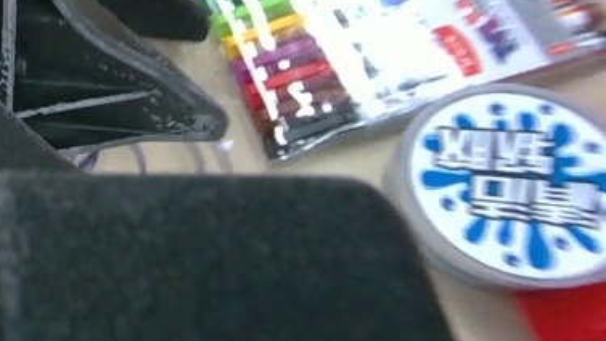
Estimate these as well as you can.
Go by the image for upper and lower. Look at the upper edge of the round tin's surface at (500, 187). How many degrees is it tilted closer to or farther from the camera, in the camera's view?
9 degrees farther

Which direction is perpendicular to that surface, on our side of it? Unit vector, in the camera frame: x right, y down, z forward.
x=0.01, y=-0.15, z=-0.99

